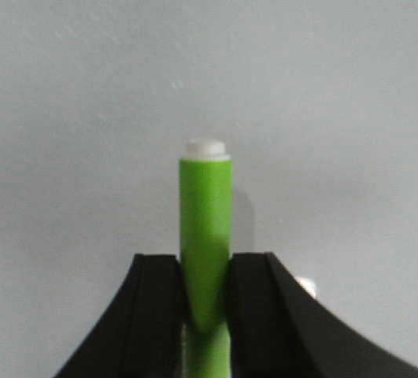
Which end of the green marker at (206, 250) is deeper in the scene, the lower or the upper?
Lower.
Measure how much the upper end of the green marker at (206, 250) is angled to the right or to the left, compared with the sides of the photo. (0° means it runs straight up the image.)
Left by 1°.
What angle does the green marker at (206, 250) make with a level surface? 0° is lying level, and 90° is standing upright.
4°.
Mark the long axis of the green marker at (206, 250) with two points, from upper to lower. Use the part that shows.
(204, 138) and (207, 377)
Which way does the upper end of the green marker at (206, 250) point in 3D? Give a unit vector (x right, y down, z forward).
x=-0.01, y=-0.98, z=-0.22
